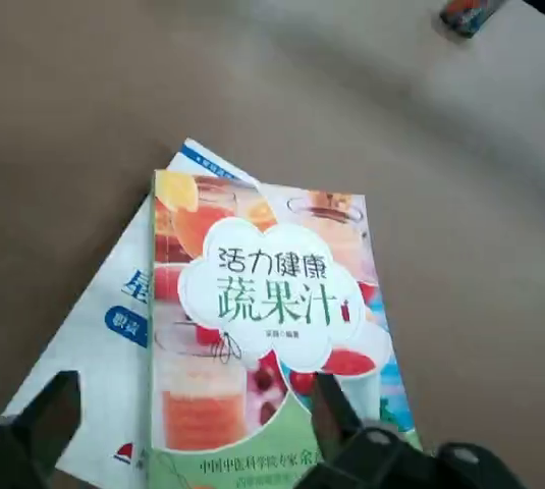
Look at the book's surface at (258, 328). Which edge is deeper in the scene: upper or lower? upper
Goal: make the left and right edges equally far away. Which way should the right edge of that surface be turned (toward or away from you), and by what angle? turn it toward me by 24 degrees
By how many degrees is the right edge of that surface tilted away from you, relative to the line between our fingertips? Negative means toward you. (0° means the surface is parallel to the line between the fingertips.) 19
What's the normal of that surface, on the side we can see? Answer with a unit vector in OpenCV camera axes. [0.41, -0.48, -0.78]
